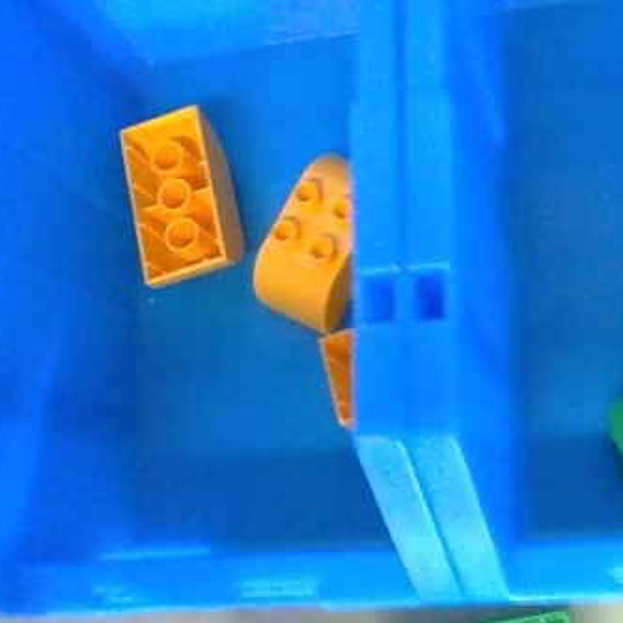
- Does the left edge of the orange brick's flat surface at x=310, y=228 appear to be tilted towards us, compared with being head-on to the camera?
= no
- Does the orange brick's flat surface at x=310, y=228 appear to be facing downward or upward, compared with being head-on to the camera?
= upward
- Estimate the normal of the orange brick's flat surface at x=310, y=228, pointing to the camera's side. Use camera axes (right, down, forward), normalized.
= (-0.39, -0.37, -0.84)
